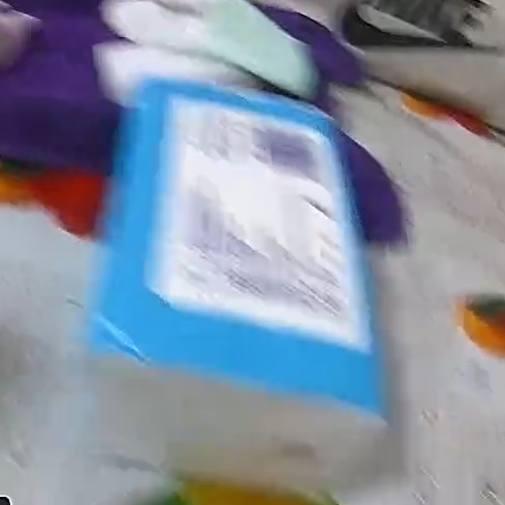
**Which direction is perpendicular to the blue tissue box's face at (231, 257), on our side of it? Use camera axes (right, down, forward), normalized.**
(0.25, -0.71, -0.65)

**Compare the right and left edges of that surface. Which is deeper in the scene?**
right

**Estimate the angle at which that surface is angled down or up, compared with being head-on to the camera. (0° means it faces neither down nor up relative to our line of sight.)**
47° up

